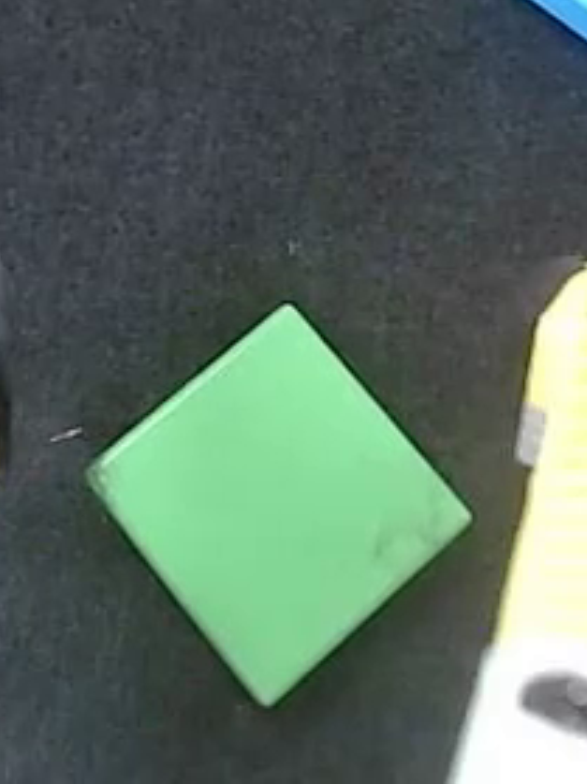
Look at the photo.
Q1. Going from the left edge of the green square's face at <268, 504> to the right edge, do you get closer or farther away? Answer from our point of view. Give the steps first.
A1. Normal (right, down, forward): x=0.17, y=-0.12, z=-0.98
Result: farther away

